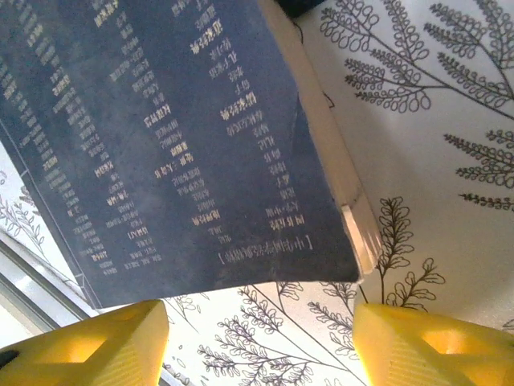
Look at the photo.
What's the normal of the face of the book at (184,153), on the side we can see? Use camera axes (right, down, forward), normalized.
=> x=-0.47, y=0.32, z=-0.82
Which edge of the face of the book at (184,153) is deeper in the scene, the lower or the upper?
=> the lower edge
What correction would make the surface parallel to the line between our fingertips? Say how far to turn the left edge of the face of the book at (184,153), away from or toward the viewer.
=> turn it 28 deg toward the viewer
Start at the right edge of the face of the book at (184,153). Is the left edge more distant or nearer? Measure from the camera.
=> more distant
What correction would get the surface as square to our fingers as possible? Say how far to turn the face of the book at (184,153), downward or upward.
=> turn it 5 deg downward
